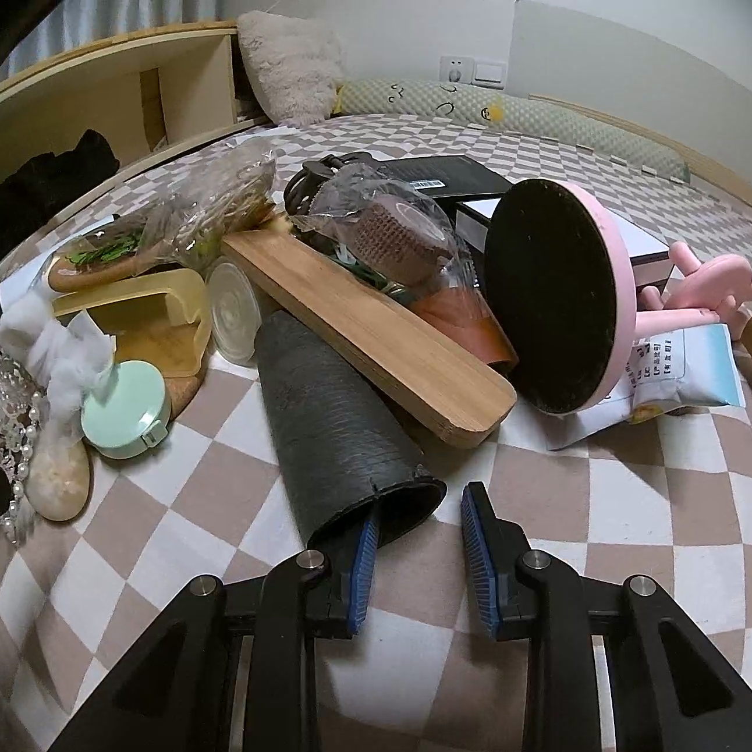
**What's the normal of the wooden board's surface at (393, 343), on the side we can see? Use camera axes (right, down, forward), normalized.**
[0.11, -0.69, -0.72]

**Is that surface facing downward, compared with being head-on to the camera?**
no

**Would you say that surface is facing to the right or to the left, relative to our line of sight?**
right

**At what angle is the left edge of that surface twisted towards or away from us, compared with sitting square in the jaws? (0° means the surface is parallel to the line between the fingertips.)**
12 degrees towards

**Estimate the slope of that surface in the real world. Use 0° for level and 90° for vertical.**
11 degrees

